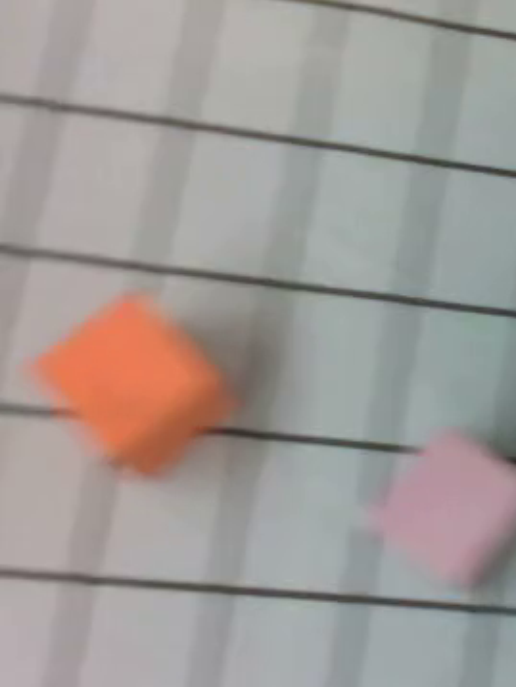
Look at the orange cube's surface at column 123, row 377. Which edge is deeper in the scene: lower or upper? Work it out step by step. Normal (right, down, forward): [-0.16, -0.28, -0.95]
Result: upper
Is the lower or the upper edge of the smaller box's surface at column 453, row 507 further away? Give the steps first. Normal (right, down, forward): [-0.14, -0.30, -0.94]
Result: upper
